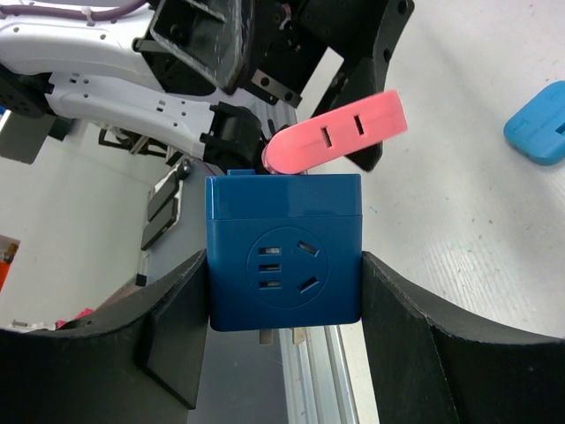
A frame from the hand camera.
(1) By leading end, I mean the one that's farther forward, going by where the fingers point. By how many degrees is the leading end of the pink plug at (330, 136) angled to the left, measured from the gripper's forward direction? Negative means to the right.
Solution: -72
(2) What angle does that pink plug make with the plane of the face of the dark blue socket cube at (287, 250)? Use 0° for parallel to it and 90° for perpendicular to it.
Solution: 0°
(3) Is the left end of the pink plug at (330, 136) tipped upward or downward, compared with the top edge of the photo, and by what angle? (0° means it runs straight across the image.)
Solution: 21° down
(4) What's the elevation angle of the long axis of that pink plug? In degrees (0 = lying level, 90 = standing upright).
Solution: 33°
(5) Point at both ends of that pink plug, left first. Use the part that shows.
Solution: (263, 162) and (402, 109)
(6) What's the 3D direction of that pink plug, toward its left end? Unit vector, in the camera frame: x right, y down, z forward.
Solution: [-0.93, 0.36, -0.04]
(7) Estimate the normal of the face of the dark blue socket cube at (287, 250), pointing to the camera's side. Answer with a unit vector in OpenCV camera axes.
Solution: [0.08, 0.11, -0.99]
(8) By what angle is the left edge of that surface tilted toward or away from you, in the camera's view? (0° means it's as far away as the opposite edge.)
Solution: 5° toward
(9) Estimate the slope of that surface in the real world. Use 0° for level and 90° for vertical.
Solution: 60°
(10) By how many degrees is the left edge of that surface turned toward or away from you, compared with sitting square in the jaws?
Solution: 6° toward
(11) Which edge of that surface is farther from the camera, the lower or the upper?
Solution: lower
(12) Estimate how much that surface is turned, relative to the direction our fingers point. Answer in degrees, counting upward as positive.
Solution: 43
